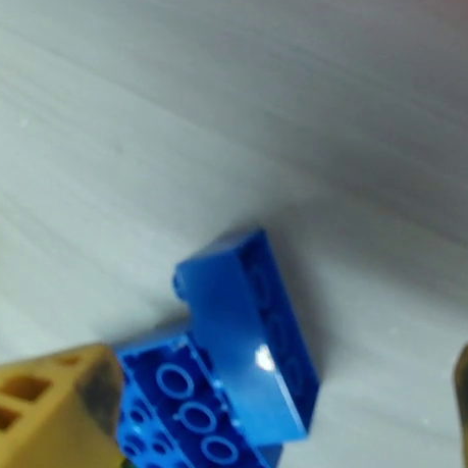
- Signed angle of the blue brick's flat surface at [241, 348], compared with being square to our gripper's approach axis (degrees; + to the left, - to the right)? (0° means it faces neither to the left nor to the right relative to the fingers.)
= 11
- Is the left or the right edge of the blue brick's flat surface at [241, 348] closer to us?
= right
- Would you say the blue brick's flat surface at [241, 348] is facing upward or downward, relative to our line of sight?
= down
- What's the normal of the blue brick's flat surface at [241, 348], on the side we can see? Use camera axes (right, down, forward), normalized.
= [-0.31, 0.20, -0.93]
